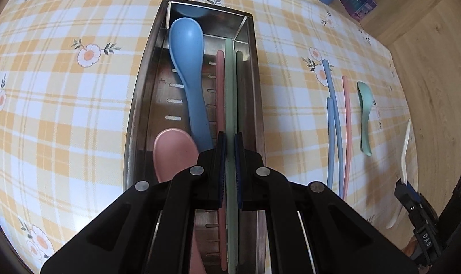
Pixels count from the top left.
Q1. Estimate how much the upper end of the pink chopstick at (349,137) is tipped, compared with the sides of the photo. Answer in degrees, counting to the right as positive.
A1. 0

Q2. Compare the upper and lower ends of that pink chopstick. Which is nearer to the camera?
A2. the lower end

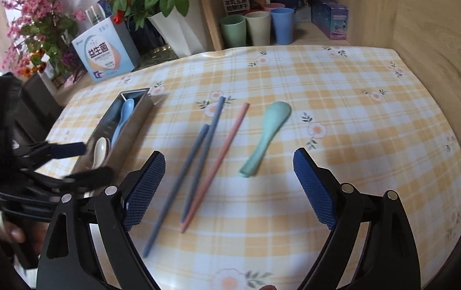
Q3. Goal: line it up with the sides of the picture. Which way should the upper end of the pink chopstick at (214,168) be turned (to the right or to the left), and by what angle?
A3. turn it to the left by 27°

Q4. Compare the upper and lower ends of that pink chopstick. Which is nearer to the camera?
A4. the lower end

